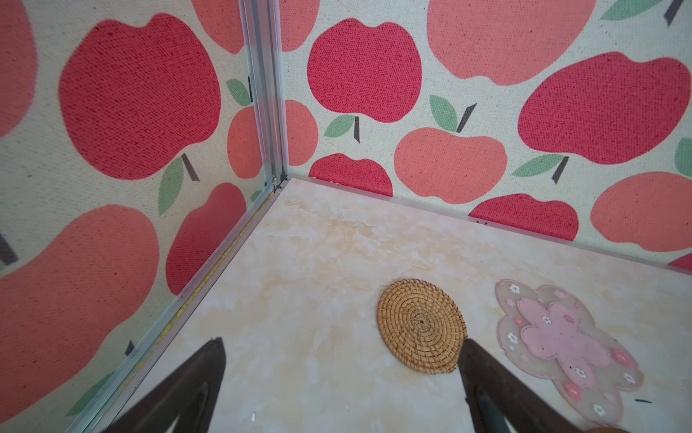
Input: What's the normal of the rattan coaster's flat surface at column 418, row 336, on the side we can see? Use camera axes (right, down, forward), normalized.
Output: [0.08, -0.73, -0.68]
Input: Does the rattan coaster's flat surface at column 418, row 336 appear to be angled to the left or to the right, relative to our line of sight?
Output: Right
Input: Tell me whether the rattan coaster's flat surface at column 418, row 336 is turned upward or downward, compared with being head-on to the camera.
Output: Up
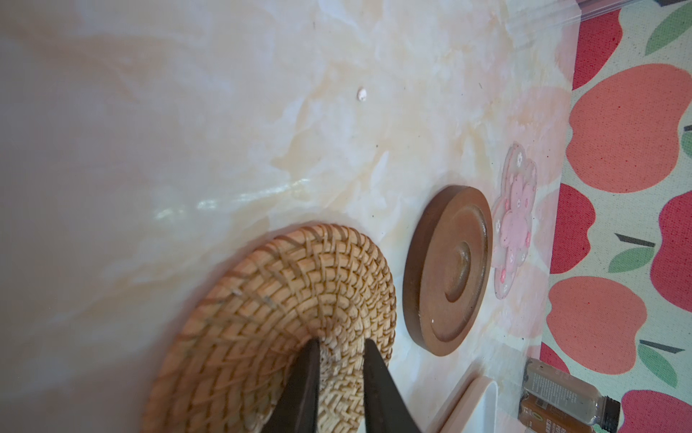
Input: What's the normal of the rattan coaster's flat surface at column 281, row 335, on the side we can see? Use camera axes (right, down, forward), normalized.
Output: [0.64, 0.10, -0.76]
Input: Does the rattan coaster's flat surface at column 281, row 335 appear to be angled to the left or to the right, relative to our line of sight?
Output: Right
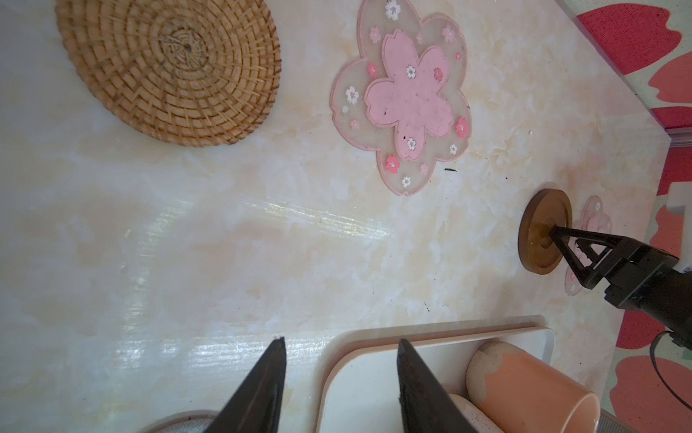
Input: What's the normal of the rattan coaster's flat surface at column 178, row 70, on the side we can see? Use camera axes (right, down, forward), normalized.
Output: [0.43, 0.14, -0.89]
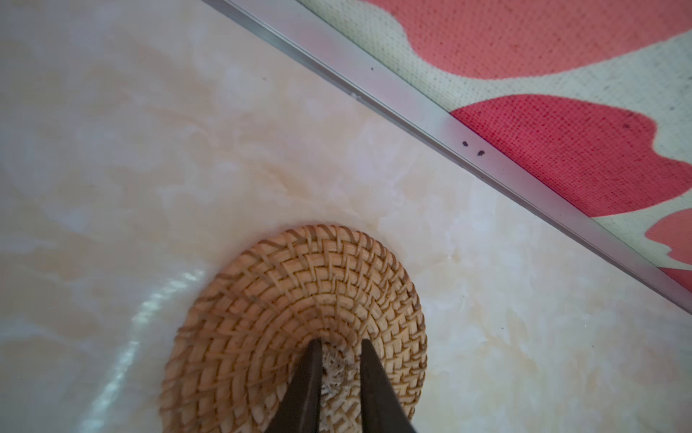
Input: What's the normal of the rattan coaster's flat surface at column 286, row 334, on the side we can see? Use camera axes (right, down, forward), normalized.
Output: [0.39, -0.03, -0.92]
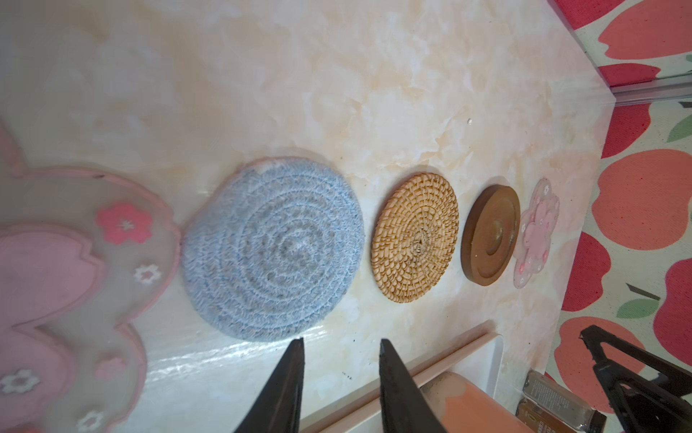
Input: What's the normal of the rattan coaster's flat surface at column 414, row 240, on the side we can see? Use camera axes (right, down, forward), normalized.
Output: [0.56, 0.22, -0.80]
